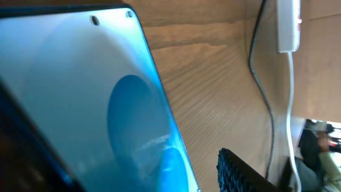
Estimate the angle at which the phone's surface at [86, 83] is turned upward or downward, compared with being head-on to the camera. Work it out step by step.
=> Normal (right, down, forward): [0.78, -0.03, -0.63]
Result: 5 degrees up
